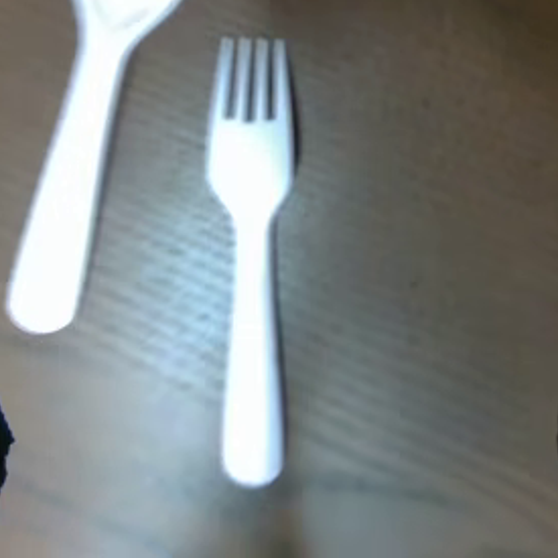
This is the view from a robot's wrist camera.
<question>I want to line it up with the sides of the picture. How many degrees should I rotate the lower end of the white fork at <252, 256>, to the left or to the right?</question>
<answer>turn it left by 1 deg</answer>
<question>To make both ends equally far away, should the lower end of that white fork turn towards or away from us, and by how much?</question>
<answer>turn it towards us by 30 deg</answer>
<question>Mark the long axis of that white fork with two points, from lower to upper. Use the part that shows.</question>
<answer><254, 486> and <250, 39></answer>
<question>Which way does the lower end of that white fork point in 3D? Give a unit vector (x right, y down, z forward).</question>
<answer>(-0.01, 0.88, 0.48)</answer>
